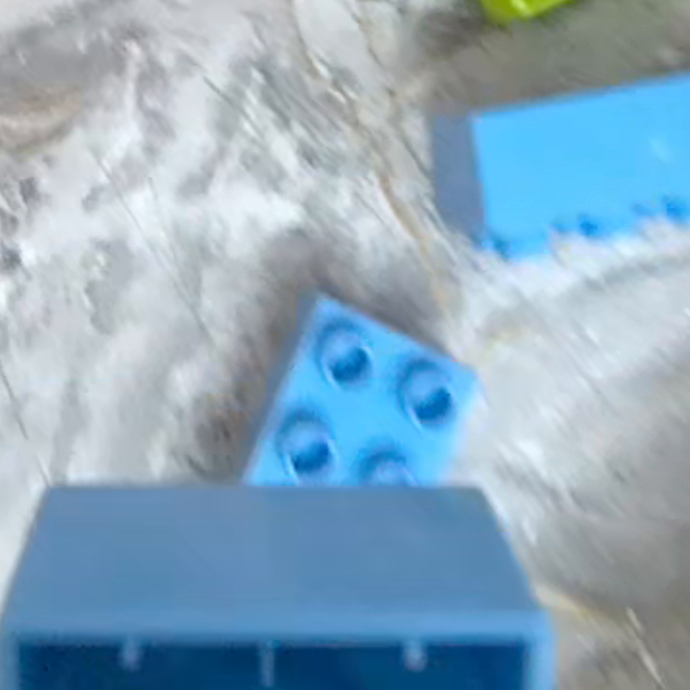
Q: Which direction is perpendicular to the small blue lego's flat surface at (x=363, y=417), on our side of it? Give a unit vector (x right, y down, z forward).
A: x=0.17, y=0.14, z=-0.98
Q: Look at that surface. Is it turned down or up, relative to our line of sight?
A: Down
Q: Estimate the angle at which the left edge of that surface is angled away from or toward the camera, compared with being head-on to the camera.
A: 11 degrees toward the camera
